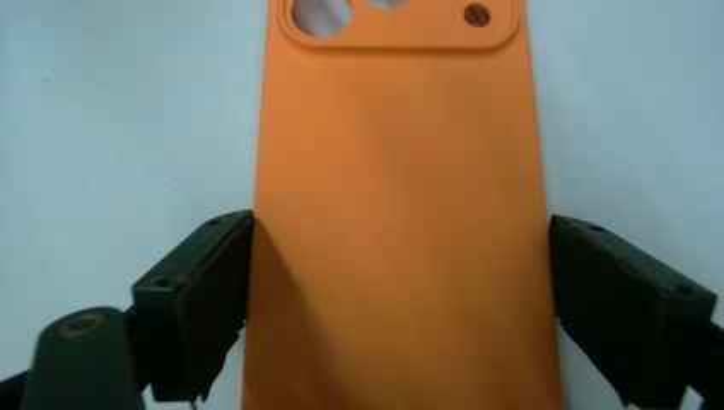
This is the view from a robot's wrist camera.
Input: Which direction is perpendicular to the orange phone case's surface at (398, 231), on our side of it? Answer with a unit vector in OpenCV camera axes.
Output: [-0.02, -0.18, -0.98]
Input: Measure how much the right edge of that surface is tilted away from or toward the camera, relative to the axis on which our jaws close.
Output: Toward the camera by 1 degree
